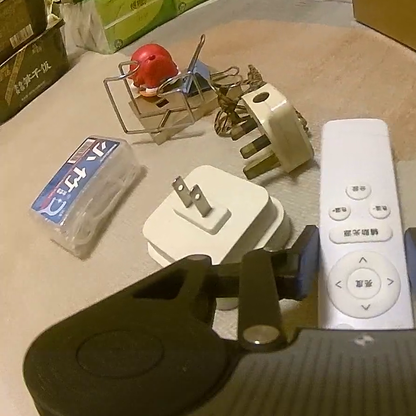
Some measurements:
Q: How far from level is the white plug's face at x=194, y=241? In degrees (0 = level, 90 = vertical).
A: 1°.
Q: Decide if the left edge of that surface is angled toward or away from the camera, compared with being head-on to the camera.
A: Away.
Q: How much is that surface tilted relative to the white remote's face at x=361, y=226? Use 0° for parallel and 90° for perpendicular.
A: 1°.
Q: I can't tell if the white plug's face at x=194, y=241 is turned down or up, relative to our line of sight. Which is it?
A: Up.
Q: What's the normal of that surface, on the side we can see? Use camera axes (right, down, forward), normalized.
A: (-0.37, -0.60, -0.71)
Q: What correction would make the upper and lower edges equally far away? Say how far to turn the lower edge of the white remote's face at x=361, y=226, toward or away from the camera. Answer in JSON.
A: {"turn": "away", "degrees": 33}
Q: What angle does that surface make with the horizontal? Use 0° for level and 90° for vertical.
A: 2°.
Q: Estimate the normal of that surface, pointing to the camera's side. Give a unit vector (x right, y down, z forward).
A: (-0.35, -0.60, -0.72)
